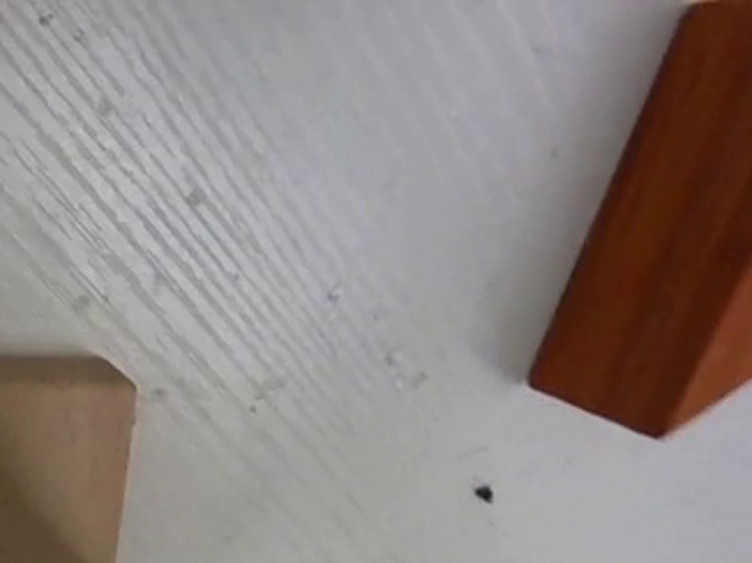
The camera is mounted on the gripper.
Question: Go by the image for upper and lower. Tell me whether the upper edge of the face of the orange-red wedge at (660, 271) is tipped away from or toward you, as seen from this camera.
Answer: Away

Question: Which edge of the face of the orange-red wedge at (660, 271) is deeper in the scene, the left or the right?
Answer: Left

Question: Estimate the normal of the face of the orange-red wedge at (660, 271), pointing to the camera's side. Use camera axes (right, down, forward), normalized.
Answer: (-0.78, -0.14, -0.61)

